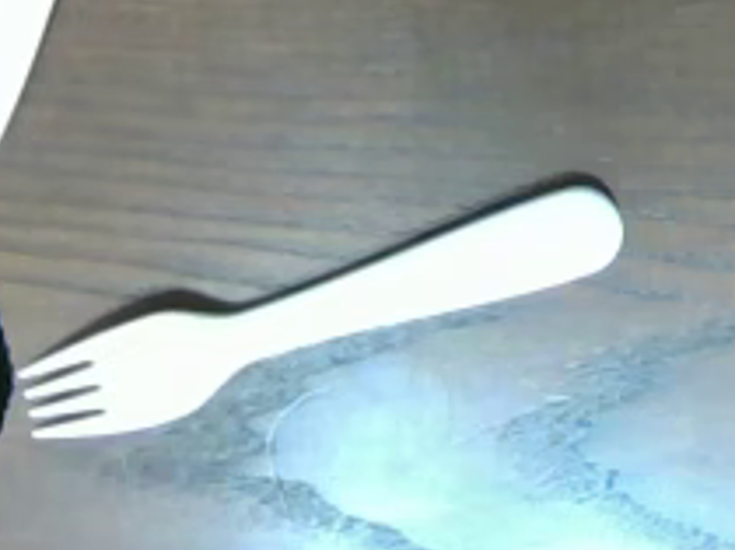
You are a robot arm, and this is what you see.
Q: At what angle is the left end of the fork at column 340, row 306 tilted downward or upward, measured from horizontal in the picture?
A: Downward by 18 degrees
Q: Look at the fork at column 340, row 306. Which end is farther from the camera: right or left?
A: The left end
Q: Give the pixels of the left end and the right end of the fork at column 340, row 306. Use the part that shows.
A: column 28, row 410 and column 619, row 212
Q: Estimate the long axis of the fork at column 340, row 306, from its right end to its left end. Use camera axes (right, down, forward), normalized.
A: [-0.95, 0.29, 0.15]
